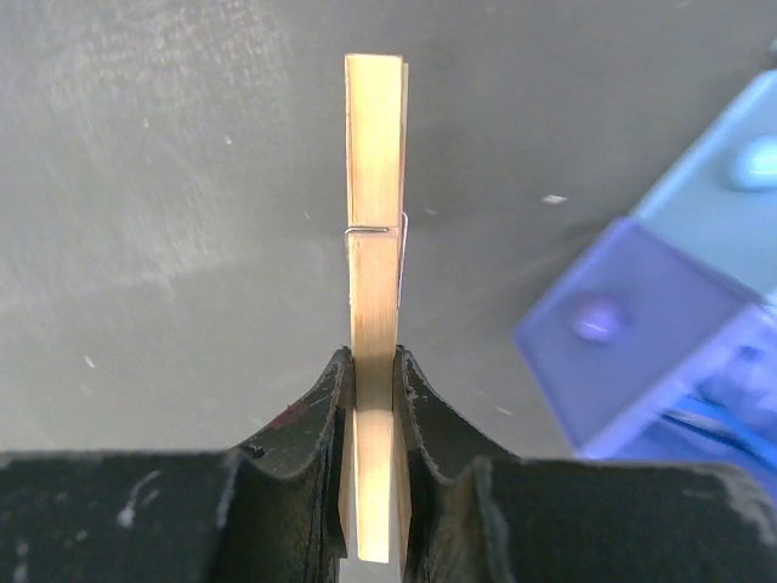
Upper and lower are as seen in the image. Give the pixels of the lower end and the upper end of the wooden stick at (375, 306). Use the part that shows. (372, 561) and (378, 55)
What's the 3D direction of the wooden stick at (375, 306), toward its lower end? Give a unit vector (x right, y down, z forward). x=-0.02, y=0.89, z=0.46
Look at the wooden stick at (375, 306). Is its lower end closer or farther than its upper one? Farther
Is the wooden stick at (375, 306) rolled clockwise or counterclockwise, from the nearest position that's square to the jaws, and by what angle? 1 deg CW
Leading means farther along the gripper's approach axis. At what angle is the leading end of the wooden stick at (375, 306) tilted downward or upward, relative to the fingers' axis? 68 deg up
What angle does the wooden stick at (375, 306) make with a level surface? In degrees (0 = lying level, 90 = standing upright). 1 deg
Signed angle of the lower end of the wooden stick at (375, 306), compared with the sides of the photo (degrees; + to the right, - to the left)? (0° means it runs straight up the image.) -1
